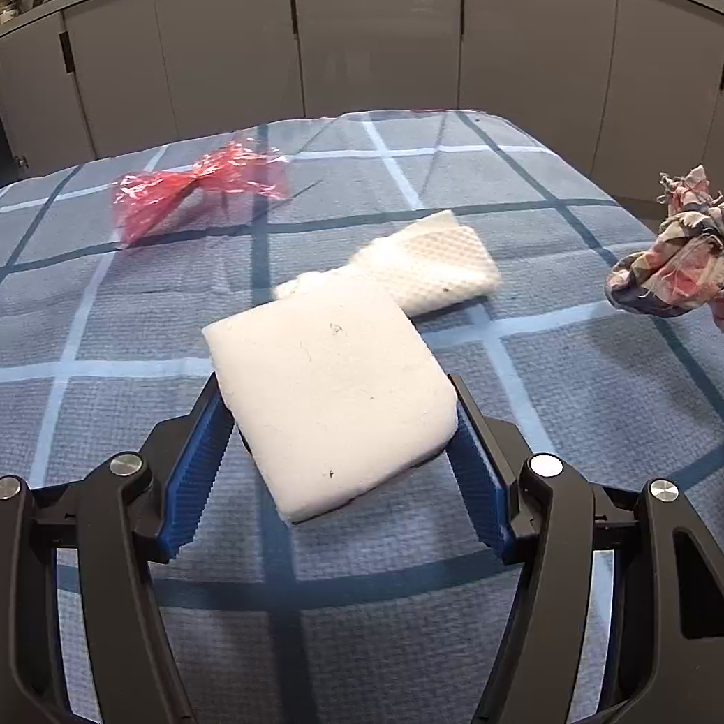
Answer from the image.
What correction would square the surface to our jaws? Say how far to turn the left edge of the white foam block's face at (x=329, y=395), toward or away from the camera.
turn it away from the camera by 1 degree
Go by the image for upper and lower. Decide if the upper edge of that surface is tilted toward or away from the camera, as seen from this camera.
away from the camera
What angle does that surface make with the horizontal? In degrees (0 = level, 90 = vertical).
11 degrees
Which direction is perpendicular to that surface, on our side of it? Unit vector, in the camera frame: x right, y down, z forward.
(0.09, -0.48, -0.87)
